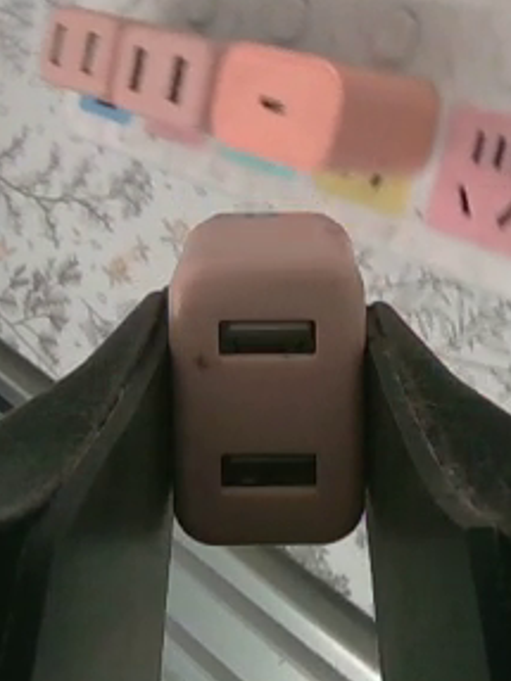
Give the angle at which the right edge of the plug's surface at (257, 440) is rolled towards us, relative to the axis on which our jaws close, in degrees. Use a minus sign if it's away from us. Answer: -3
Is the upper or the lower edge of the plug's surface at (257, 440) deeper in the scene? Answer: Lower
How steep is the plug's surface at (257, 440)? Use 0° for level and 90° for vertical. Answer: 48 deg
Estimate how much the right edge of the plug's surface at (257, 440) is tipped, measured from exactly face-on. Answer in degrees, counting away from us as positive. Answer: 2
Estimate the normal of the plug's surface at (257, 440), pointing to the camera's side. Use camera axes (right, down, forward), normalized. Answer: x=0.03, y=0.29, z=-0.96
